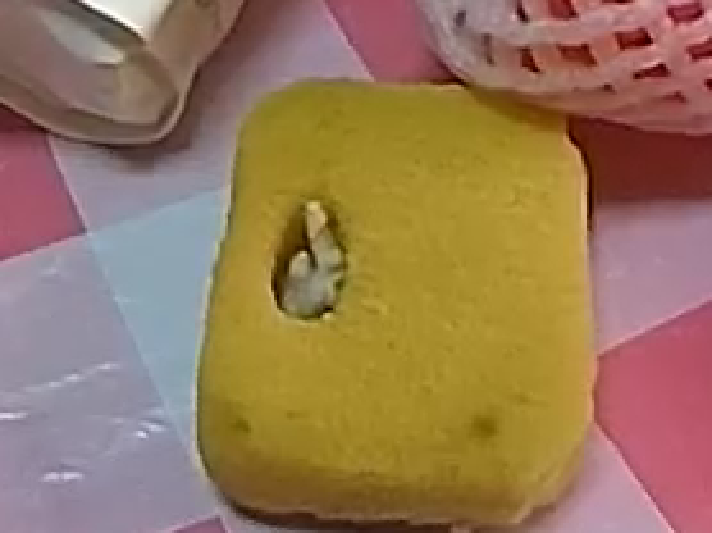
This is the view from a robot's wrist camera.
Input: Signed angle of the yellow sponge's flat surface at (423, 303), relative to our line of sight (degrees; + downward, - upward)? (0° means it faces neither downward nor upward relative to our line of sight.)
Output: -28
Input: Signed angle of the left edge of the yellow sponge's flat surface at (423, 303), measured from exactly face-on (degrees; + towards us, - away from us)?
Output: 3
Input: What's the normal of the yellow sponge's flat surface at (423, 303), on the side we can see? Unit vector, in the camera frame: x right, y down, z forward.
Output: (0.01, -0.49, -0.87)
